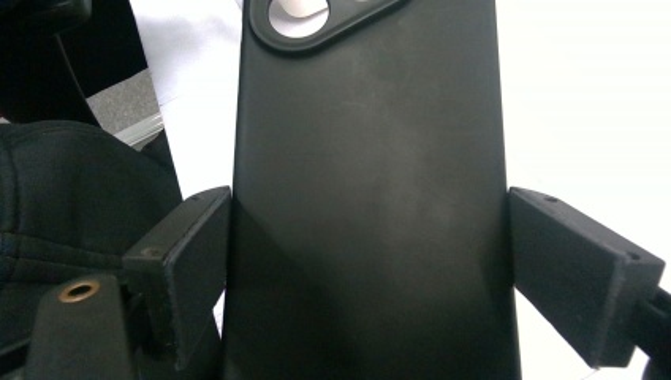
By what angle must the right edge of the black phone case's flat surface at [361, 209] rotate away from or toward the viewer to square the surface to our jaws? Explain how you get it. Normal (right, down, forward): [-0.02, -0.13, -0.99]
Line between the fingertips: [1.00, 0.01, 0.01]
Result: Turn it away from the viewer by 2°.
